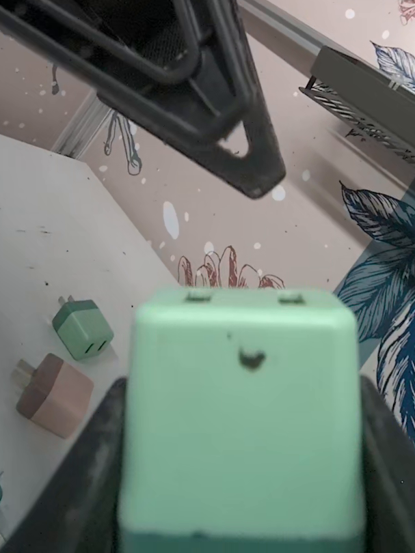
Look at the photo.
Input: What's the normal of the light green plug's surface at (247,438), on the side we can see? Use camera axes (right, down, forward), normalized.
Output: x=-0.02, y=0.07, z=-1.00
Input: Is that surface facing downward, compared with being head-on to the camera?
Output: Yes.
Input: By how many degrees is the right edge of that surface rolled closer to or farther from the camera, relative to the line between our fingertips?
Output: Farther by 3 deg.
